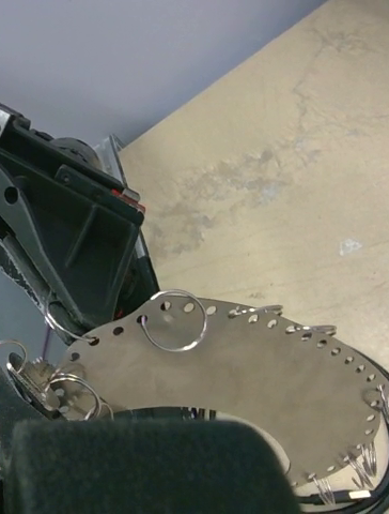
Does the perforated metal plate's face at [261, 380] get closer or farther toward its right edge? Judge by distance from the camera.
farther
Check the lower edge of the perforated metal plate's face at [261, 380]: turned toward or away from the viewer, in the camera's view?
away
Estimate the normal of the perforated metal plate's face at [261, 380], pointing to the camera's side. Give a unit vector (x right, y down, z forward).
[0.46, 0.38, -0.80]
